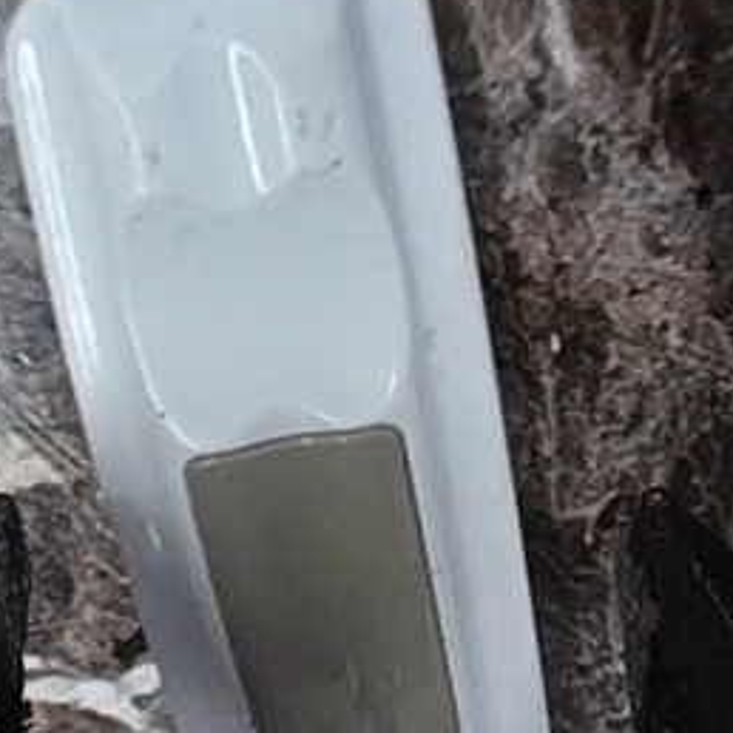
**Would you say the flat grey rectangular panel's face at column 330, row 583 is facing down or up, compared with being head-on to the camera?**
Down

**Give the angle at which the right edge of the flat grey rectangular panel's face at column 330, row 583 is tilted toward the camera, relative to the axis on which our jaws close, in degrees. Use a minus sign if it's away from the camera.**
-2

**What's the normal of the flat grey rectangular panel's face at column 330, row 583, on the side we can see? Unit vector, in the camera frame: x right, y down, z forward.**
[0.08, 0.29, -0.95]

